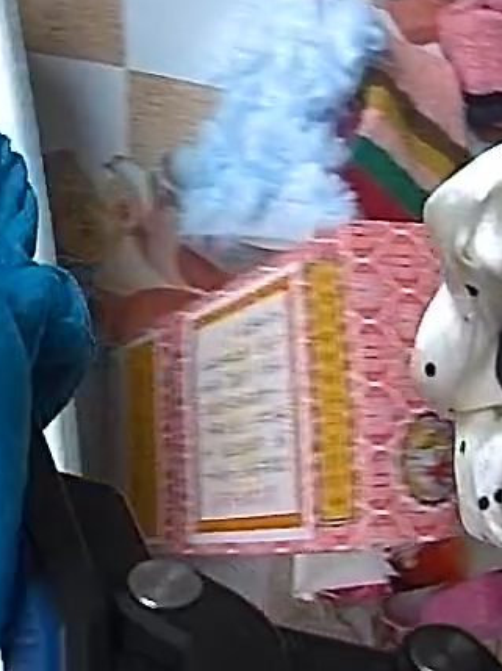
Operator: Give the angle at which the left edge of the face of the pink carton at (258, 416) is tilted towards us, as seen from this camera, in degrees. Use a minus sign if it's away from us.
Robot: -58
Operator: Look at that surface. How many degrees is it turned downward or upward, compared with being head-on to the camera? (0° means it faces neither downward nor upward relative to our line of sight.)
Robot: 0 degrees
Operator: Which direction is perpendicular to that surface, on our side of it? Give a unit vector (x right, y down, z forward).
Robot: (-0.85, -0.02, -0.52)
